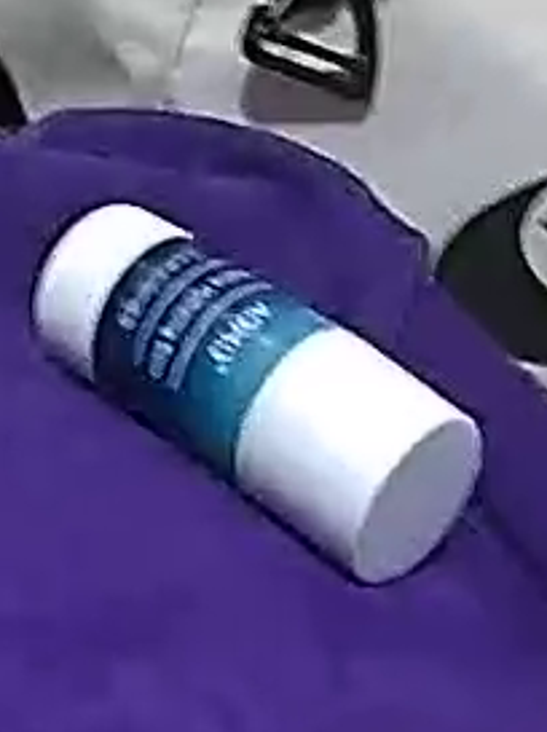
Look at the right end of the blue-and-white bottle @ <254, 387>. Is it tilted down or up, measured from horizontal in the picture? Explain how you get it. Ends: right <444, 544>; left <52, 244>
Result: down
